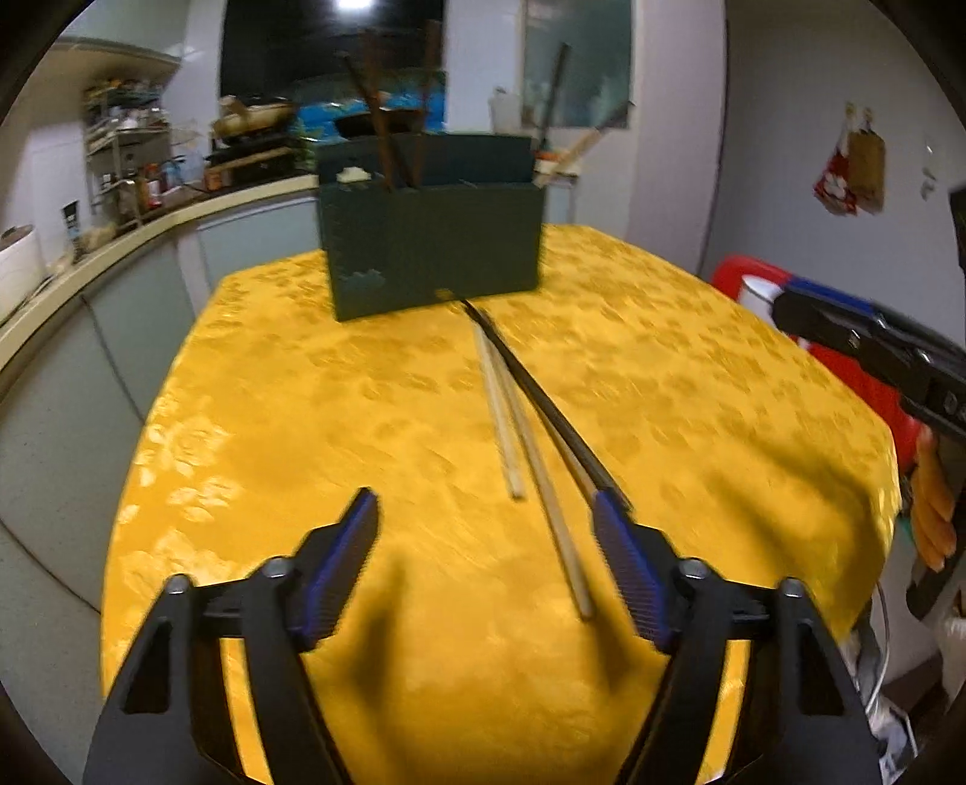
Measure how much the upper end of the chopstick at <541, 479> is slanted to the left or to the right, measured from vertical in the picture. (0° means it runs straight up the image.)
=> left by 20°
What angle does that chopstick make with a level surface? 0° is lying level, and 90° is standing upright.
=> 0°
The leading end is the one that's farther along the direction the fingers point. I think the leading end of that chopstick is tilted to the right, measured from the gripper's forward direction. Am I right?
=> no
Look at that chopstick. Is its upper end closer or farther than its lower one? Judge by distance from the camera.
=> farther
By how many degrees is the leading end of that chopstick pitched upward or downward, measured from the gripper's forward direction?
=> up by 24°
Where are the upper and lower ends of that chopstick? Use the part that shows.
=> <490, 339> and <589, 619>
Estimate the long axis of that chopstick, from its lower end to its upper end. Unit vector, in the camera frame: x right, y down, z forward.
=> [-0.17, -0.61, 0.77]
